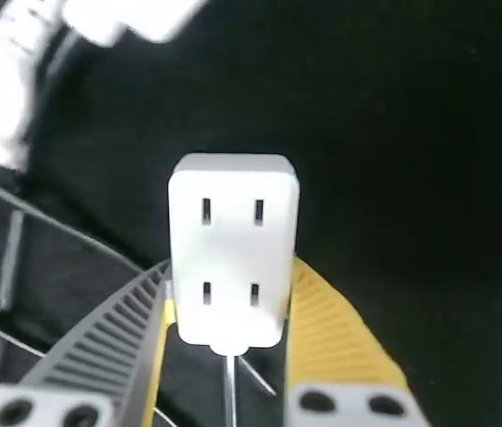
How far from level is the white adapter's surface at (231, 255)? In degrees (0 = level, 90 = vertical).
4 deg
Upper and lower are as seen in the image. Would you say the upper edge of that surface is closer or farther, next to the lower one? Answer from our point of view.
Closer
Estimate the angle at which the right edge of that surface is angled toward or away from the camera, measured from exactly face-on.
3 deg toward the camera
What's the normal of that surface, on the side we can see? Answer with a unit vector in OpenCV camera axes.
(-0.01, 0.40, -0.91)
